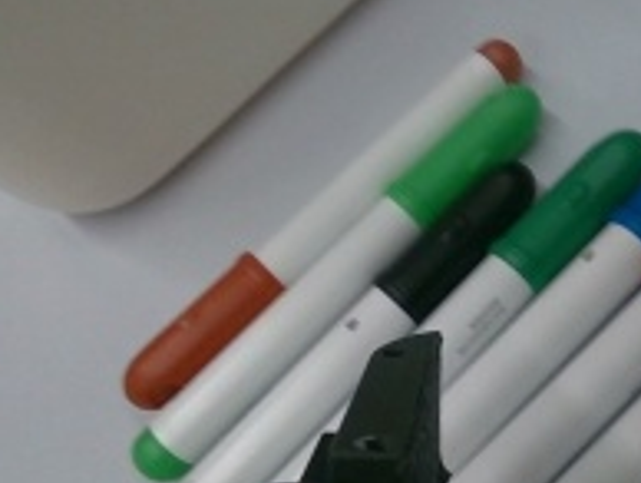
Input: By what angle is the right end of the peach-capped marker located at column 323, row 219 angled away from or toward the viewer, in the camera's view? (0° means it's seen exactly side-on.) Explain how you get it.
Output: Ends: right column 511, row 44; left column 130, row 399
Axis, left to right (right, down, forward): x=0.72, y=-0.69, z=0.06
Result: away by 5°
